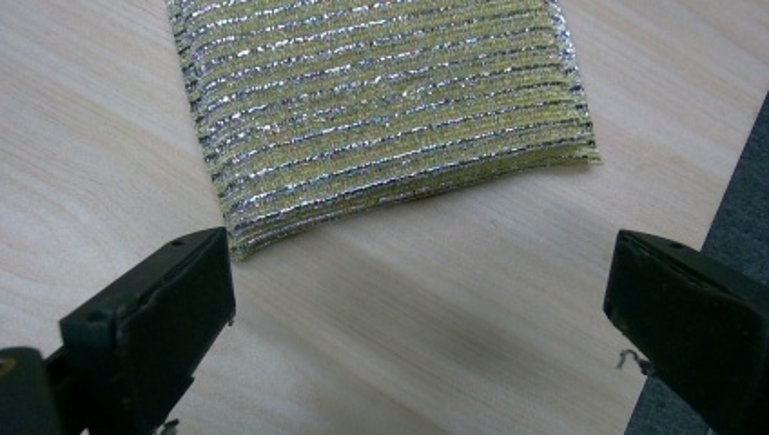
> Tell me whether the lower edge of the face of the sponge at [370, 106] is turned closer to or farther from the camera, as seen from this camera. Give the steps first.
Normal (right, down, forward): x=0.00, y=-0.21, z=-0.98
Result: closer
